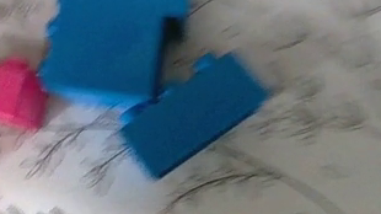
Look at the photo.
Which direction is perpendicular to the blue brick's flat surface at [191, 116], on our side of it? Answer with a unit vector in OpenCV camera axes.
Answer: (0.02, -0.17, -0.99)
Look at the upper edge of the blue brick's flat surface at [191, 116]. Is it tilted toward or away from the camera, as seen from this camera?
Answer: away
